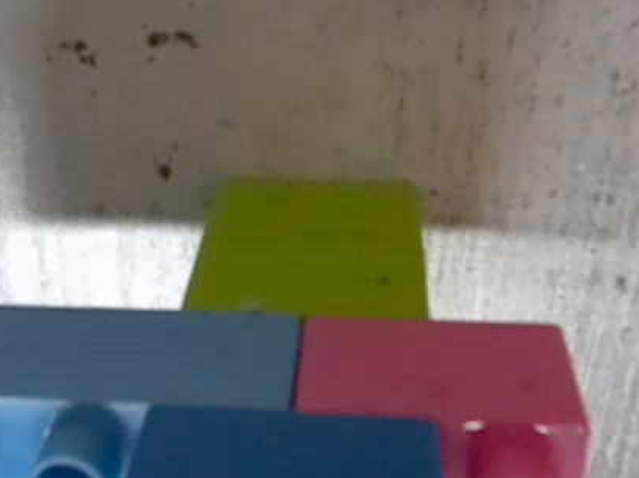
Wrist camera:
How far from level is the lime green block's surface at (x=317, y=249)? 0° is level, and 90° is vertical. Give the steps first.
Normal (right, down, forward): [0.02, -0.85, -0.53]
Up: [-0.01, 0.43, -0.90]
Result: 84°
